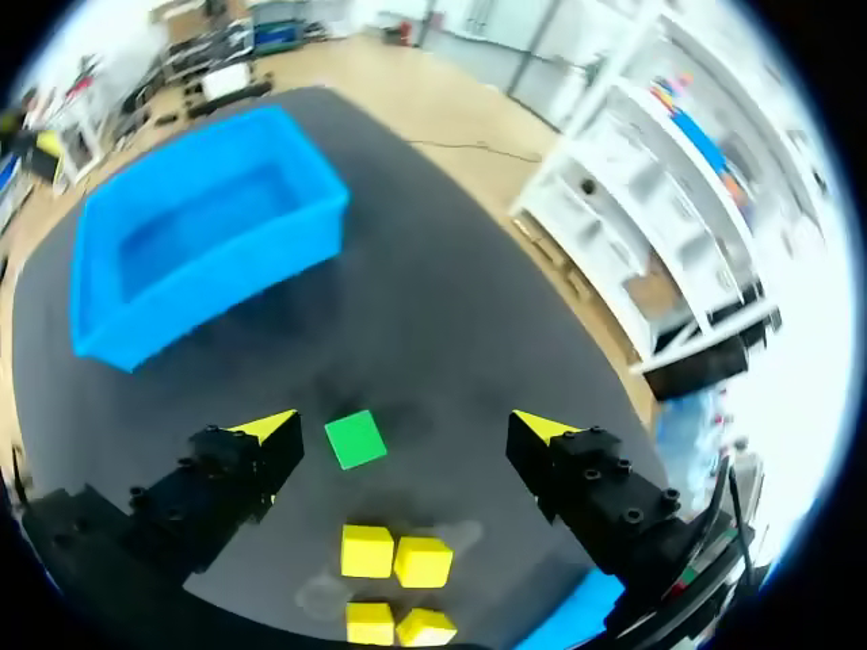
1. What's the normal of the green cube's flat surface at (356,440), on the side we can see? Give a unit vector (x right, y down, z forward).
(0.31, -0.33, -0.89)
